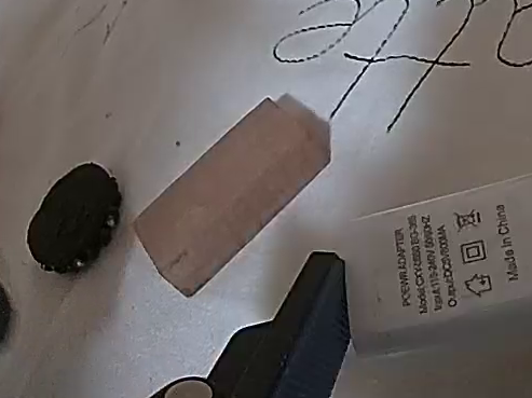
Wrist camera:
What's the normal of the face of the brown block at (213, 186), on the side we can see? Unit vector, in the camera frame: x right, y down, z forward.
x=-0.50, y=-0.54, z=-0.68

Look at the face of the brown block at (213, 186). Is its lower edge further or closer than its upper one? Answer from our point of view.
closer

